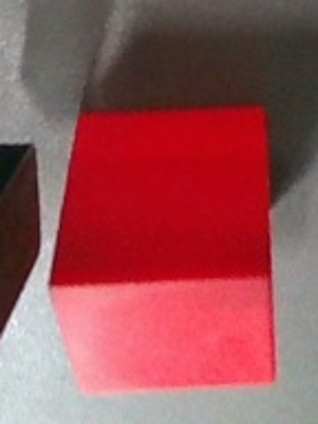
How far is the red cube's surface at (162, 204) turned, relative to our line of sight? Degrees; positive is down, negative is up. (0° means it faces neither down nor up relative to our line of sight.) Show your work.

Normal (right, down, forward): [-0.12, -0.55, -0.83]
Result: -34

